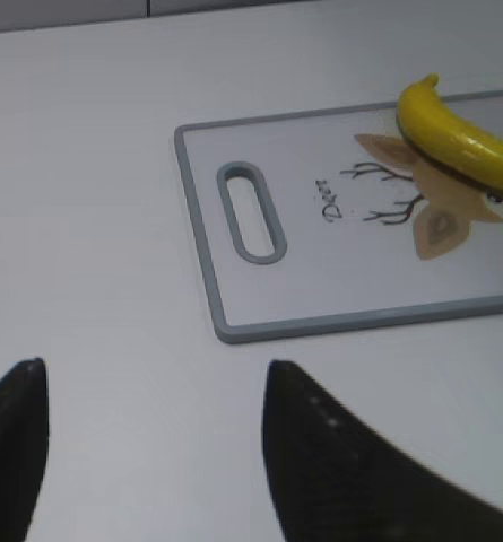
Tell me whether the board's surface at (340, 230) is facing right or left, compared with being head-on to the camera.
right
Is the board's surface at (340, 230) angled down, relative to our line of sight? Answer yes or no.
no
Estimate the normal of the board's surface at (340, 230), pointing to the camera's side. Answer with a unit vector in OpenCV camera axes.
(0.11, -0.59, -0.80)
